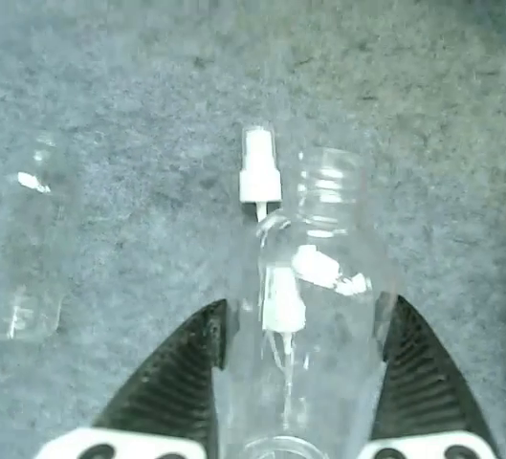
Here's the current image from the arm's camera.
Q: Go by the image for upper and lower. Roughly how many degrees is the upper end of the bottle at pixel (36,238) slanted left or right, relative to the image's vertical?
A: 4 degrees right
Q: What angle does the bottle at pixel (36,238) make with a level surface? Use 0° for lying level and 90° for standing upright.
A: 0 degrees
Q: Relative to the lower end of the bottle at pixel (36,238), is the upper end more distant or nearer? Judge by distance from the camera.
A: nearer
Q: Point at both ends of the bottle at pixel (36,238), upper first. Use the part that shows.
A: (44,131) and (29,347)
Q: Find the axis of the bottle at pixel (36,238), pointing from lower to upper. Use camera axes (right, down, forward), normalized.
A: x=0.12, y=-0.98, z=-0.12
